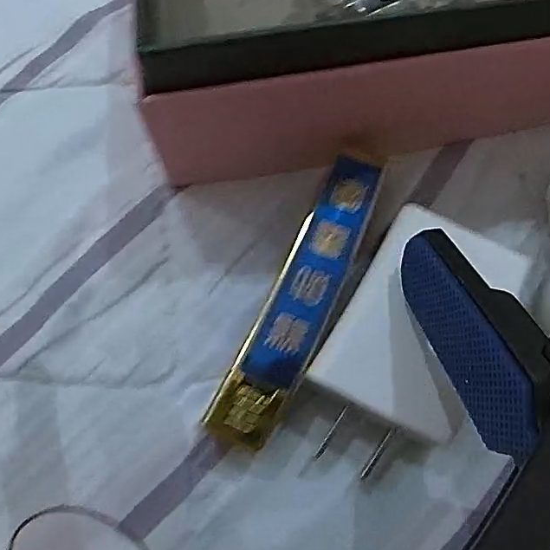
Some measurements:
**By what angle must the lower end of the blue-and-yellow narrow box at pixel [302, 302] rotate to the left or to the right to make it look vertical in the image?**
Turn it 25 degrees right

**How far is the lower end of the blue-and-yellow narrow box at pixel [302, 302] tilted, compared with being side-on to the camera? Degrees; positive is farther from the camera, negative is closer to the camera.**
-13

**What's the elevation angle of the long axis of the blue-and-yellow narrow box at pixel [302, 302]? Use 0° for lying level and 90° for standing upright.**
1 degree

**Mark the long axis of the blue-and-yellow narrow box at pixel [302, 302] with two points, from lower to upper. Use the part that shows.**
[228, 442] and [364, 155]

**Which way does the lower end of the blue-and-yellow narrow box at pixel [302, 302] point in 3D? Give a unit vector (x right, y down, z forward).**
(-0.41, 0.88, -0.24)

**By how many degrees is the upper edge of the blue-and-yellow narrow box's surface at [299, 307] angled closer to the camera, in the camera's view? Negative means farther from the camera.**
-11

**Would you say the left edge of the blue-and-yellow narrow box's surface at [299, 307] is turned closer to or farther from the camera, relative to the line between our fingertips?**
Farther

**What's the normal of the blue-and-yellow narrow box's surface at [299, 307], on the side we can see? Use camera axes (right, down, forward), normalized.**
(0.01, -0.25, -0.97)

